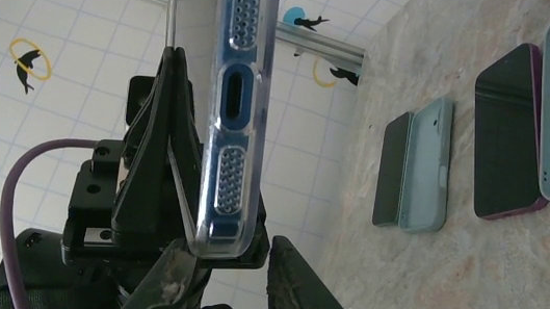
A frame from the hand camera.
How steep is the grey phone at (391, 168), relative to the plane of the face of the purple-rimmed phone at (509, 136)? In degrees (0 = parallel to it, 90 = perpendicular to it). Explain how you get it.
Ends: upper (399, 111); lower (382, 227)
Axis, lower to upper (right, down, forward): [0.24, -0.93, 0.28]
Other normal: [-0.95, -0.28, -0.16]
Result: 1 degree
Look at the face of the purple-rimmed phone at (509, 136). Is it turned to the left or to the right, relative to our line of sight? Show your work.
Normal (right, down, forward): [-0.95, -0.28, -0.16]
Result: to the left
